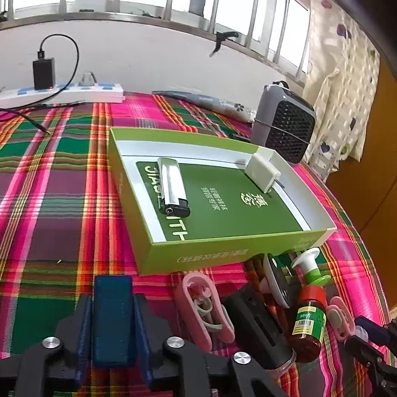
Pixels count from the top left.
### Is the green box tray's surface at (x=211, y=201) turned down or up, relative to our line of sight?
Up.

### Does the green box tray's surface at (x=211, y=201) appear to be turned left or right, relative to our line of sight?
Right.

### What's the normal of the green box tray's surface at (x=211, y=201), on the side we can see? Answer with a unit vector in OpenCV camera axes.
(0.36, -0.73, -0.58)

